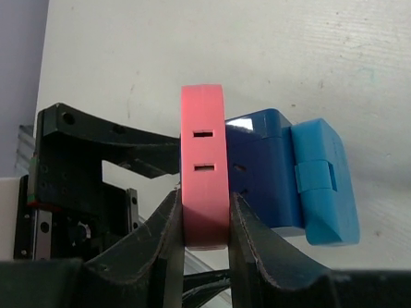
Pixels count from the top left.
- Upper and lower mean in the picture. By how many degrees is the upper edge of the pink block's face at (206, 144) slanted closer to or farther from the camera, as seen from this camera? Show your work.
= Normal (right, down, forward): x=-0.02, y=-0.31, z=-0.95
Result: 19° farther from the camera
